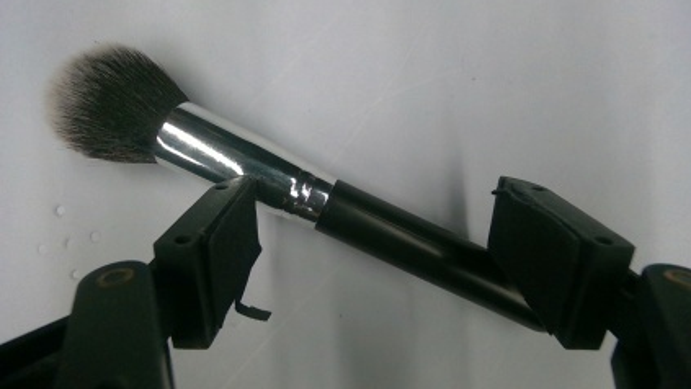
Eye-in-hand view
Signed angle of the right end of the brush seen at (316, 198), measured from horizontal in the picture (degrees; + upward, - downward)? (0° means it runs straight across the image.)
-26
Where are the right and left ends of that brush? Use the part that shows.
(549, 312) and (59, 73)
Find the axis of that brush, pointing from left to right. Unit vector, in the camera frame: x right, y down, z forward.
(0.90, 0.44, 0.00)
